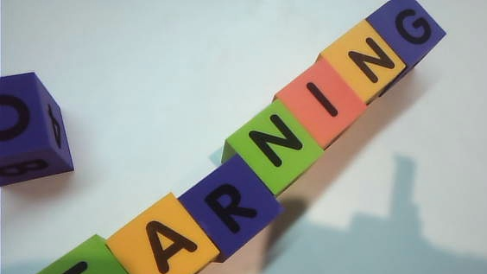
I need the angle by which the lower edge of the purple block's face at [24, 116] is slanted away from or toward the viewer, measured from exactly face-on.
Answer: 23 degrees toward the viewer
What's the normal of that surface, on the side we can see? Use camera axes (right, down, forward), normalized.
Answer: (0.08, -0.34, -0.94)
